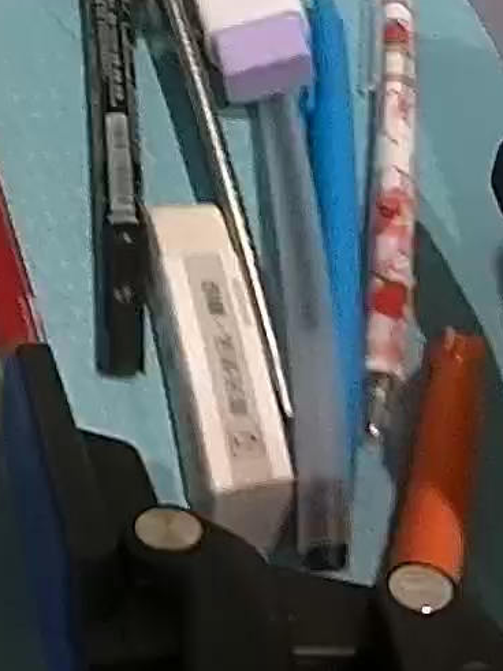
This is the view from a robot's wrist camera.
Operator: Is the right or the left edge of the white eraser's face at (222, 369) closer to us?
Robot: left
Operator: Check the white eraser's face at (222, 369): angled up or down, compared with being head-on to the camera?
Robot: up
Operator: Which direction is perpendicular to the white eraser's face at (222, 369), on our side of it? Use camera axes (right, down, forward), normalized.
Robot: x=0.45, y=-0.40, z=-0.80
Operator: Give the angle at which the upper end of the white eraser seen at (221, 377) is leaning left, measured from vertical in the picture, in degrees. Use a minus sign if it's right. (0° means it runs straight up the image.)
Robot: 11
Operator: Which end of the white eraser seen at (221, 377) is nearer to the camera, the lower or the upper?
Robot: lower
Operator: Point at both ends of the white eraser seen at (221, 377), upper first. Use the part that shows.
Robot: (184, 198) and (250, 556)
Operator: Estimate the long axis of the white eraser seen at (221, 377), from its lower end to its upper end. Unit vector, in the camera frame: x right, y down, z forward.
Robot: x=-0.22, y=-0.92, z=0.32
